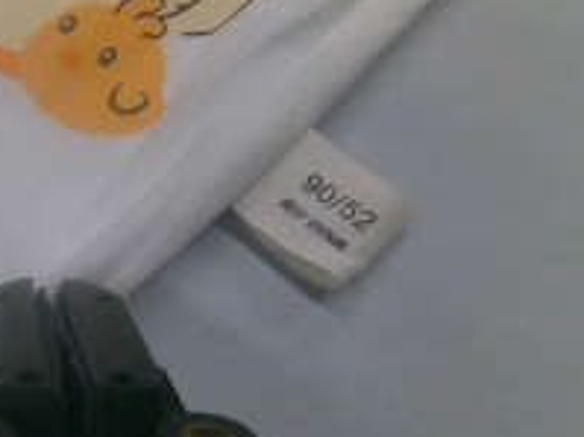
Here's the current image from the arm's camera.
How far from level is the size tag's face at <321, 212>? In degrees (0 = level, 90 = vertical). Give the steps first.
Normal (right, down, forward): [0.25, -0.41, -0.88]
Up: [0.23, -0.44, -0.87]
Result: 2 degrees

